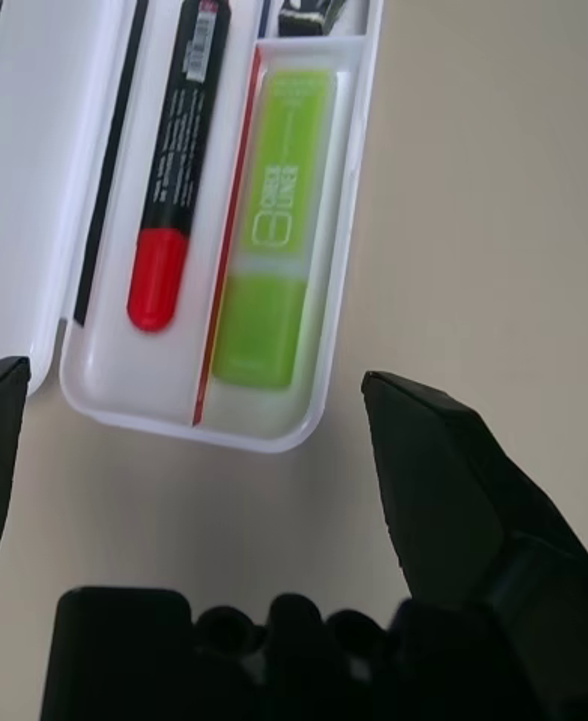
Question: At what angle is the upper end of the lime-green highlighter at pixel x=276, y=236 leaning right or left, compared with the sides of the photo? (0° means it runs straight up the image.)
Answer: right by 9°

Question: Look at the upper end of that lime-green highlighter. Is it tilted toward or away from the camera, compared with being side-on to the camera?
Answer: away

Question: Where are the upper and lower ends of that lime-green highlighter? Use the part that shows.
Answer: x=303, y=68 and x=250, y=387

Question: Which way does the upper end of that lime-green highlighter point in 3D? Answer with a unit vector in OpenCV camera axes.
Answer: x=0.15, y=-0.98, z=0.14

